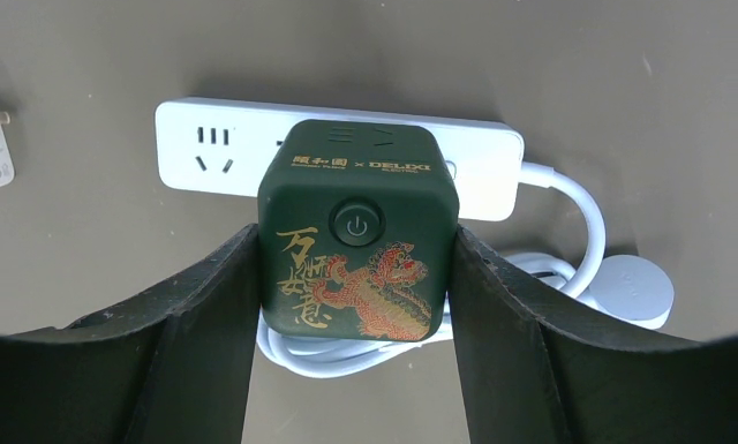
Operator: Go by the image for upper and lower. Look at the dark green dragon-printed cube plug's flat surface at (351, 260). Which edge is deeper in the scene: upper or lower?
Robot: the lower edge
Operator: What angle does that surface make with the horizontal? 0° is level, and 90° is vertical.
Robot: 7°
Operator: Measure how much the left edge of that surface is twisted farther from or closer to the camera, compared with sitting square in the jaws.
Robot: 0°
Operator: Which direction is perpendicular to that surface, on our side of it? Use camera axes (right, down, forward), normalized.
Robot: [0.01, 0.40, -0.92]
